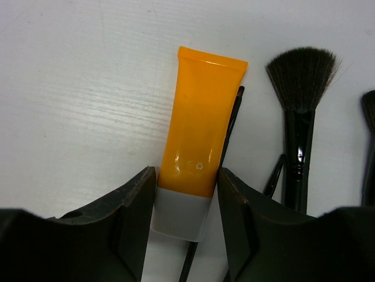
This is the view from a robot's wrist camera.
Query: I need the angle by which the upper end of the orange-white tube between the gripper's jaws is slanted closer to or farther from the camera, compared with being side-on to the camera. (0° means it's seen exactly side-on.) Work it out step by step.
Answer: Ends: upper (x=214, y=53); lower (x=175, y=237)
Axis, lower to upper (right, down, forward): (0.21, -0.98, 0.01)
Result: 0 degrees
